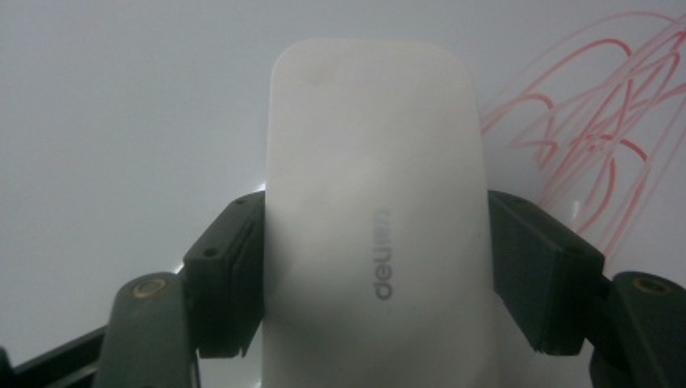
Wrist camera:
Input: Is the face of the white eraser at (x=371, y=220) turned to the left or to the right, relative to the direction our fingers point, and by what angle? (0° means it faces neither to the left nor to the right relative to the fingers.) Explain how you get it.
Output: Normal (right, down, forward): x=0.03, y=-0.22, z=-0.97
Fingers: x=0.00, y=-0.32, z=0.95
Result: 2° right.
